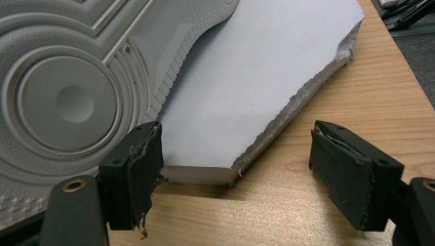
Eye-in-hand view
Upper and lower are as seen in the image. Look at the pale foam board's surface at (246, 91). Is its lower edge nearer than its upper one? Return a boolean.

true

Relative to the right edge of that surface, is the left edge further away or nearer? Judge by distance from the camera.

further away

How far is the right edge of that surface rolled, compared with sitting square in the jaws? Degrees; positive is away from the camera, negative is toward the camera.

-17

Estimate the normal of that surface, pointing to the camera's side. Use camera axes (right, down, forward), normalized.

x=-0.28, y=-0.62, z=-0.73

